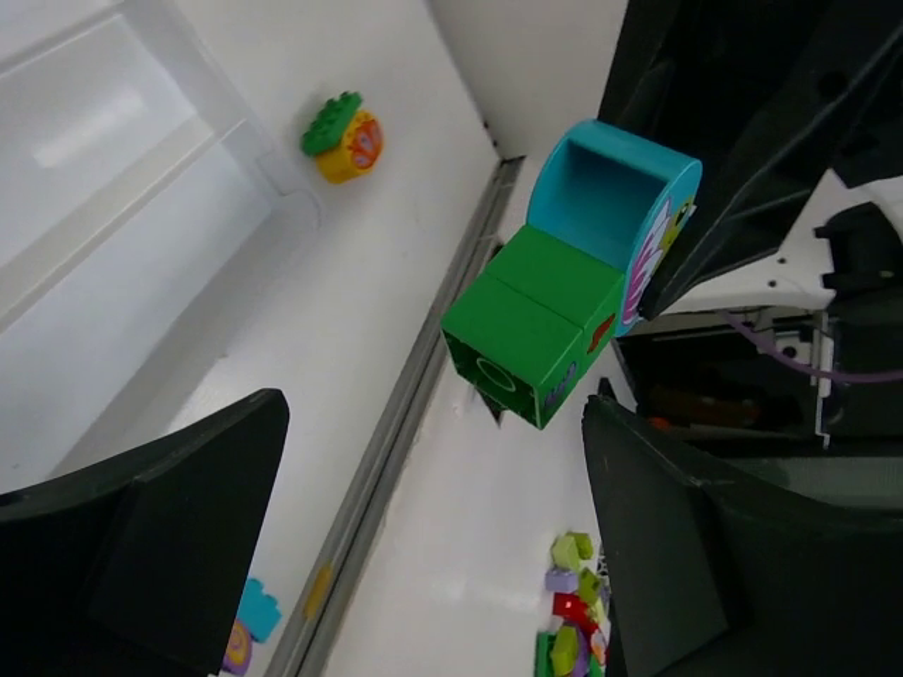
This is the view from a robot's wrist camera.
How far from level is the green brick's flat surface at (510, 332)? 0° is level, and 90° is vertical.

68°

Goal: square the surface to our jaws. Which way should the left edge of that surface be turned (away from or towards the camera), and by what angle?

turn it 10° towards the camera

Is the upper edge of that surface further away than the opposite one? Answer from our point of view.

yep

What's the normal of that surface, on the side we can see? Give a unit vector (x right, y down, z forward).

x=-0.18, y=-0.37, z=-0.91

